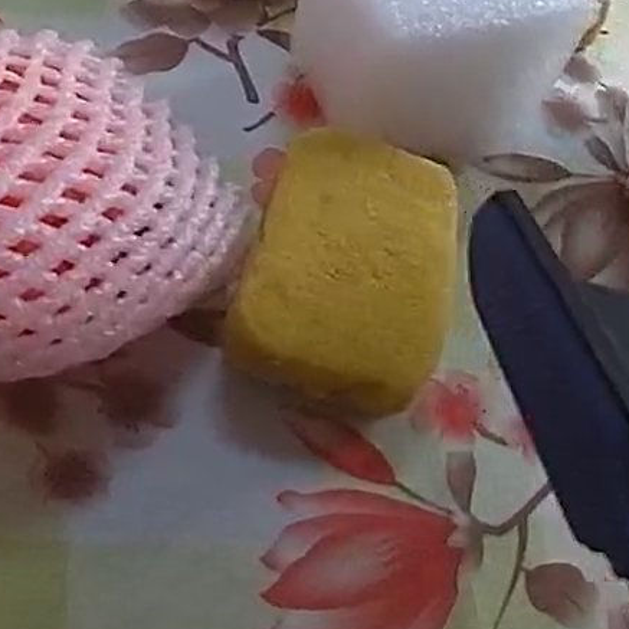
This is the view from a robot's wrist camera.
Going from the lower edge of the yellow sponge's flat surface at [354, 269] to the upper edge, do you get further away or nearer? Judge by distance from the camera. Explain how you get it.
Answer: Normal (right, down, forward): x=0.25, y=-0.42, z=-0.88
Result: further away
